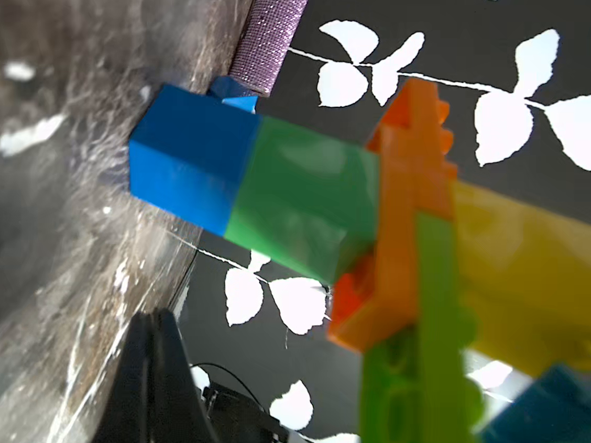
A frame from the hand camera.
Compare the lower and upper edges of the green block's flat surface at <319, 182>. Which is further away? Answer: The upper edge.
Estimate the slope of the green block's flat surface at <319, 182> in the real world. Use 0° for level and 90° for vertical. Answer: 89°.
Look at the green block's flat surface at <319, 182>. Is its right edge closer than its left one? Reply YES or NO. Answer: NO
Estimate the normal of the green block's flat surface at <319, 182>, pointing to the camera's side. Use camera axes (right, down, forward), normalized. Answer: x=0.29, y=-0.49, z=-0.82
